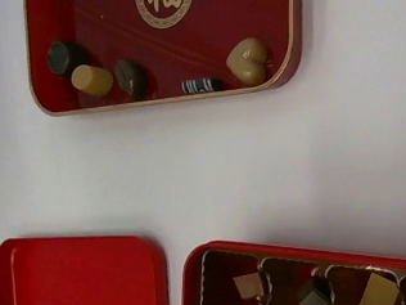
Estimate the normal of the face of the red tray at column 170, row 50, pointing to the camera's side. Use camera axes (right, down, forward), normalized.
[-0.68, -0.15, -0.71]
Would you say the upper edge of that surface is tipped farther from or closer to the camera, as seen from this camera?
farther
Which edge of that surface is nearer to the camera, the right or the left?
right
